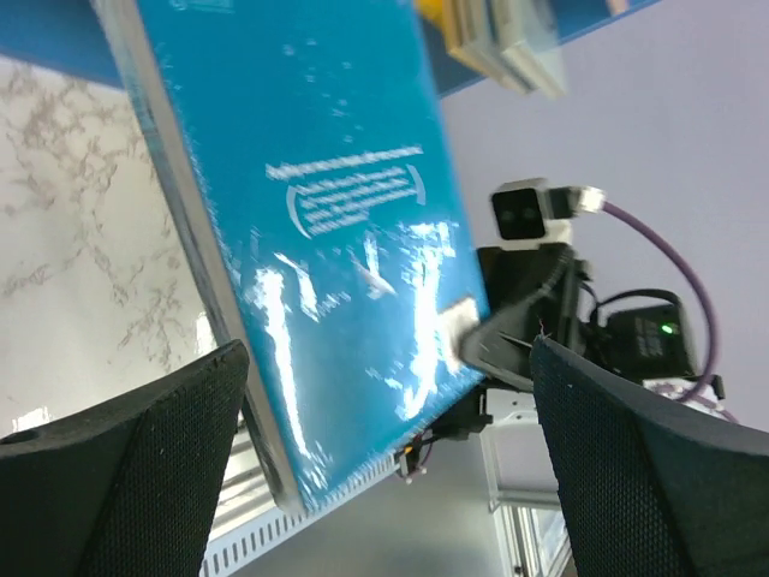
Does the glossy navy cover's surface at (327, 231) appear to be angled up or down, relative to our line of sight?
Up

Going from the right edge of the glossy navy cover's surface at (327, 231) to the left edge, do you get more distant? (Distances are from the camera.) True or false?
False

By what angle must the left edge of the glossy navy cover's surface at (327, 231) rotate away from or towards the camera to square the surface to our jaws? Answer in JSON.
{"turn": "away", "degrees": 43}

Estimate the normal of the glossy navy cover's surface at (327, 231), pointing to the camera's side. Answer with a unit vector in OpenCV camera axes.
x=0.67, y=-0.08, z=-0.73

